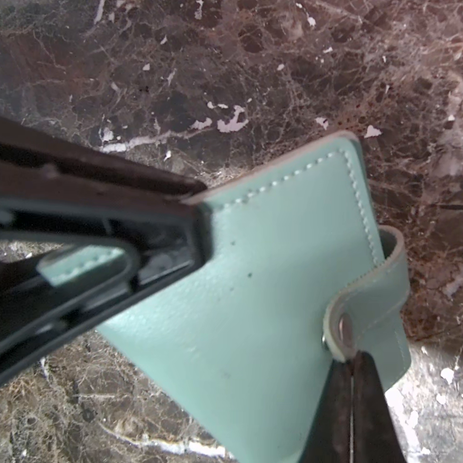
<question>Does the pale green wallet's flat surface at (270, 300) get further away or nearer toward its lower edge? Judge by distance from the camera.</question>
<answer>further away</answer>
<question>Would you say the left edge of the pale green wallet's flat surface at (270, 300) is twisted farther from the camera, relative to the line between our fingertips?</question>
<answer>nope</answer>
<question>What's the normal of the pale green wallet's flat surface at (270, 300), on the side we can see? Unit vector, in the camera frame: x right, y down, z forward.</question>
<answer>x=-0.02, y=0.38, z=-0.92</answer>
